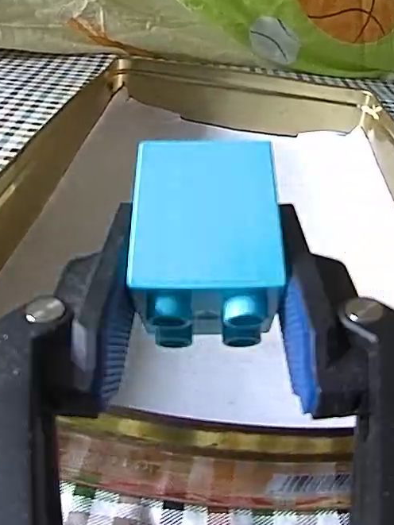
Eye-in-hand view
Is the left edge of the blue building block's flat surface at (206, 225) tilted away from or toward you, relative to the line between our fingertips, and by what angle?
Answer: Away by 1 deg
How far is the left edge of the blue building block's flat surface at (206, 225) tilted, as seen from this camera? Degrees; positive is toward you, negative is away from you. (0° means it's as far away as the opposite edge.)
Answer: 0
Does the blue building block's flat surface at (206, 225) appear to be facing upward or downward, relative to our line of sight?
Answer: Up
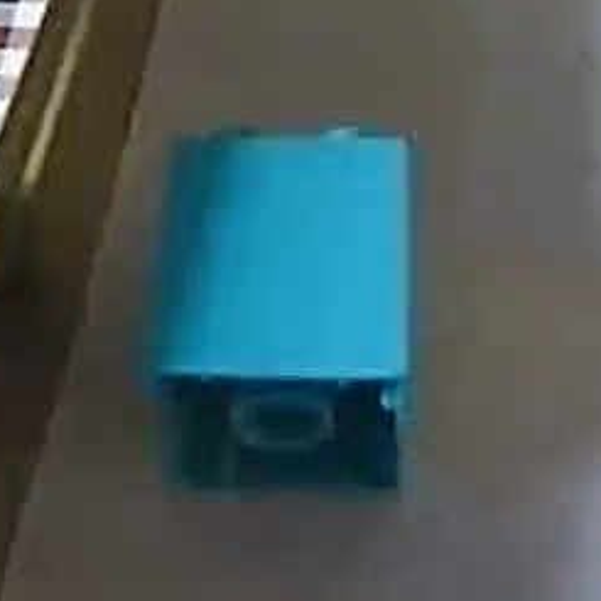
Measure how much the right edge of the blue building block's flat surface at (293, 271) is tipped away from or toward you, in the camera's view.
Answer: Toward by 3 deg
